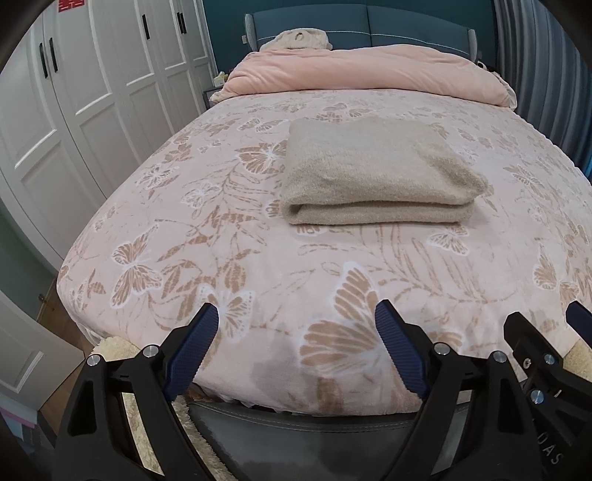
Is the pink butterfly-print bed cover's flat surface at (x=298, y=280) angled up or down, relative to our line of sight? up
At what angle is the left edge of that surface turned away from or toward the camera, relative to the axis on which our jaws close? away from the camera by 7°
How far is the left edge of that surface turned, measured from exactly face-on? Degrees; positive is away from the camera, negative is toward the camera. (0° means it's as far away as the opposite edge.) 7
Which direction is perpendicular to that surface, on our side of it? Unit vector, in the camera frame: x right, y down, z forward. [-0.11, -0.66, -0.74]
